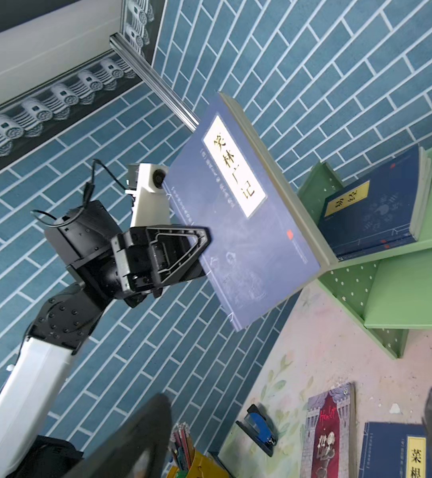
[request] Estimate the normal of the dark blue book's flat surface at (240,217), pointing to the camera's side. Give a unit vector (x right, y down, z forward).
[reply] x=-0.74, y=0.10, z=-0.66
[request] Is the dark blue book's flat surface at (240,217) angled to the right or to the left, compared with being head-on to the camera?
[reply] To the left
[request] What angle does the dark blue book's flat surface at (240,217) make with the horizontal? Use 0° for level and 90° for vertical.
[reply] 56°
